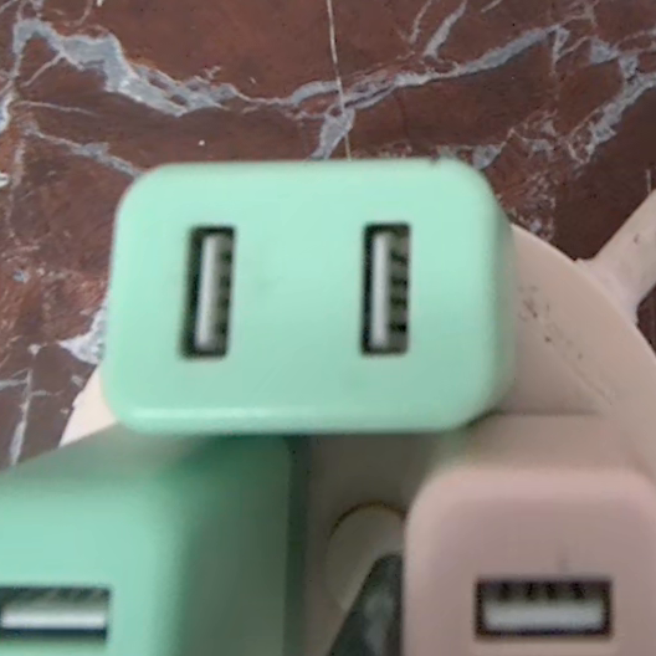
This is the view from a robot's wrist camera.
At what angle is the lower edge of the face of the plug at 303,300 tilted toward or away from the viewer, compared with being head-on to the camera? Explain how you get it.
Normal (right, down, forward): (-0.24, 0.00, -0.97)
Result: 2 degrees toward
